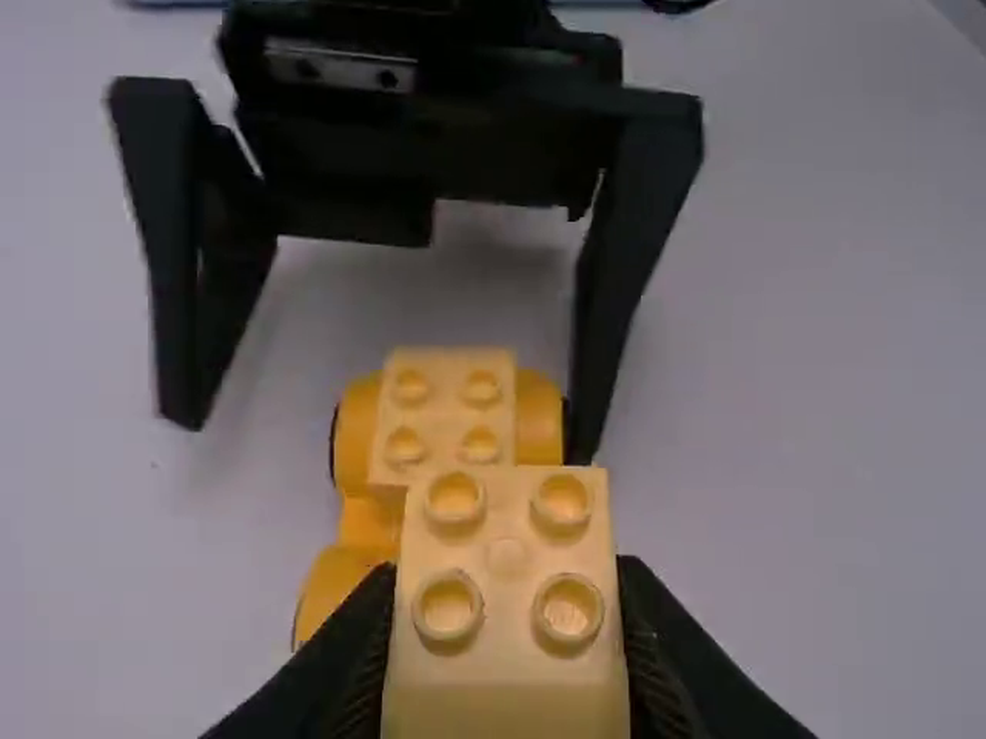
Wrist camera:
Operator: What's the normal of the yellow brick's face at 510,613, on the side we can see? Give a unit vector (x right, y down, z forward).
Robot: x=-0.01, y=-0.63, z=-0.78
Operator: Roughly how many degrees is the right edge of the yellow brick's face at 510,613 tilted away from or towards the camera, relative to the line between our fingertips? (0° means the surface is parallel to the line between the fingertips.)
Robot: 1° away from the camera
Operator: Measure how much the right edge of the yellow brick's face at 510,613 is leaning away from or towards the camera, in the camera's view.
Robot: 1° away from the camera
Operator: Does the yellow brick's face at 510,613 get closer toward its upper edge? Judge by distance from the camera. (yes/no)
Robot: no
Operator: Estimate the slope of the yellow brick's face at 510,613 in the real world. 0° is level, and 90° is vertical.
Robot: 1°
